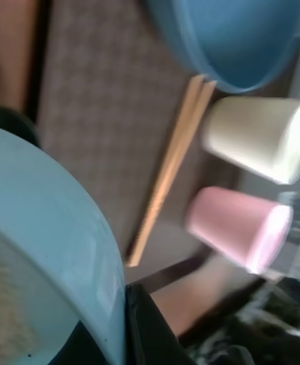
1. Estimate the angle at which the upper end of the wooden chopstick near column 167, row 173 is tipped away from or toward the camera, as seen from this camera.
4 degrees away
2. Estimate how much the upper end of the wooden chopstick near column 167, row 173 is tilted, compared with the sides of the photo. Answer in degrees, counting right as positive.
21
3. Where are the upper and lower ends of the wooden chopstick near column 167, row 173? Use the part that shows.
column 205, row 76 and column 130, row 267
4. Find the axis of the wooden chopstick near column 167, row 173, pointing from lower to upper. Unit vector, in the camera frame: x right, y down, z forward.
(0.36, -0.93, 0.02)
